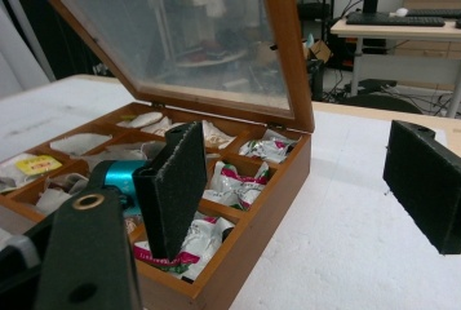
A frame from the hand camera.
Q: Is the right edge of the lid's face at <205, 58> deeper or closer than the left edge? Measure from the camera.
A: Closer.
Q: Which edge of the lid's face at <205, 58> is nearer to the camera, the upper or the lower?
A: Upper.
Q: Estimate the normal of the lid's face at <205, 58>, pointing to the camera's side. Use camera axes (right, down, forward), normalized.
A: [-0.44, 0.80, -0.41]
